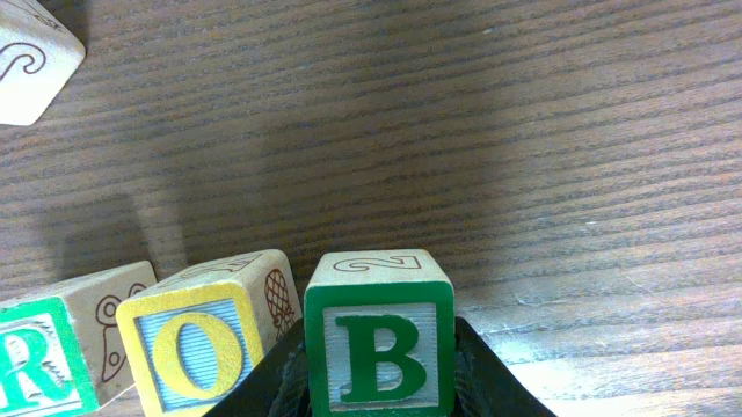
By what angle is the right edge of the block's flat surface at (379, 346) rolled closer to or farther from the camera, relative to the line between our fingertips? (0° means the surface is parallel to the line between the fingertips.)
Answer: 1° farther from the camera.
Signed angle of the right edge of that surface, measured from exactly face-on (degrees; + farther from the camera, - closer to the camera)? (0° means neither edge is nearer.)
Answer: 2
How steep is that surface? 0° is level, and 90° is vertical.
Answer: 5°.
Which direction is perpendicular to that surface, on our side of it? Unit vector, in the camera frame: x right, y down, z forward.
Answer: x=0.01, y=0.04, z=-1.00
